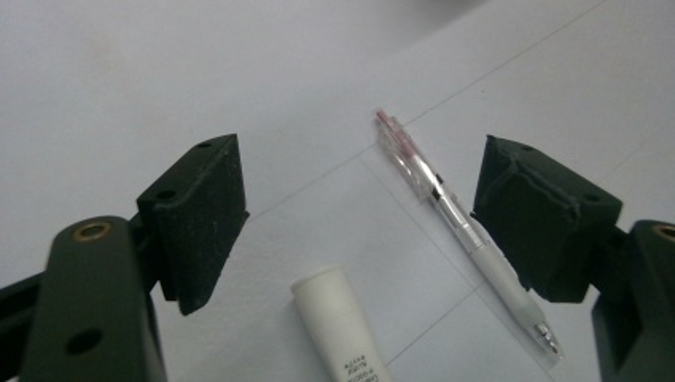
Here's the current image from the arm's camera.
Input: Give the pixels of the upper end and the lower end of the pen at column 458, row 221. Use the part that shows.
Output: column 374, row 113 and column 563, row 355
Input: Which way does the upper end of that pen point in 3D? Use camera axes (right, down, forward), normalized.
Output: x=-0.50, y=-0.78, z=0.38
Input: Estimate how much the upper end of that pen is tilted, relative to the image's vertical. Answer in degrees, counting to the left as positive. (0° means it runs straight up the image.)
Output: 38
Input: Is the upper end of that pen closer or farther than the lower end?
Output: farther
